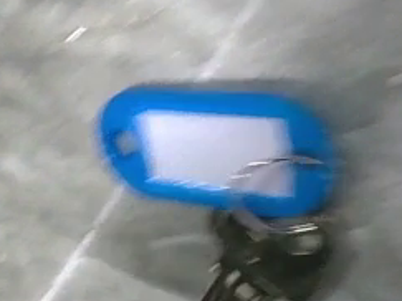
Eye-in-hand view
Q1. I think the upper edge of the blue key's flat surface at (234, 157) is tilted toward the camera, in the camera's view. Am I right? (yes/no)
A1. yes

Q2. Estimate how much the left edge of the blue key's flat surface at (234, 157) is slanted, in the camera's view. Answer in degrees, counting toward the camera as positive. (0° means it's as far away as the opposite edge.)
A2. -27

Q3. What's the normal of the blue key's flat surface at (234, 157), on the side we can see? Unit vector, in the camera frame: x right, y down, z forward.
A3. (-0.45, 0.35, -0.82)

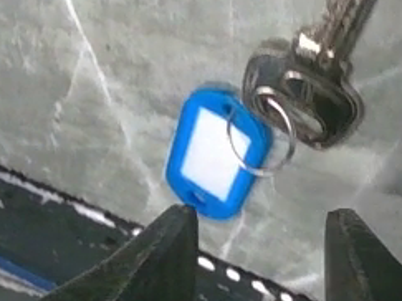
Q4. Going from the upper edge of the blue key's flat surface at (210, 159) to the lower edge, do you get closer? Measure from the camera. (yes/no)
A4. no

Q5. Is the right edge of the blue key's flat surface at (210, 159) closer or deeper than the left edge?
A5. closer

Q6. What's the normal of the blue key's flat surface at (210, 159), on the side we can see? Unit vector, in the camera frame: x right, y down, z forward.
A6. (-0.56, 0.62, -0.55)

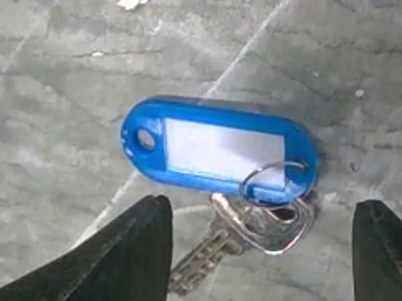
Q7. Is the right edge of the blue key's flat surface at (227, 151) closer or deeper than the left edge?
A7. closer

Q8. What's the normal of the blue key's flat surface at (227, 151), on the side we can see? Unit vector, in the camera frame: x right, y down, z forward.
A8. (-0.27, 0.44, -0.86)

